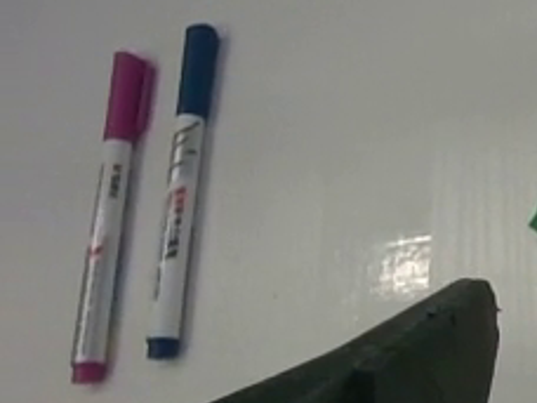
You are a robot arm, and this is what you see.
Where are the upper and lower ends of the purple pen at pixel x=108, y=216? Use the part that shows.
x=134, y=54 and x=82, y=383
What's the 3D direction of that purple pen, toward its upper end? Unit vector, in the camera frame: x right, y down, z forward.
[0.08, -0.94, 0.33]
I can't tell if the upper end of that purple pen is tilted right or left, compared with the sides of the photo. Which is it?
Right.
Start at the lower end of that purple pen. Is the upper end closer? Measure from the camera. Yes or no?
No.
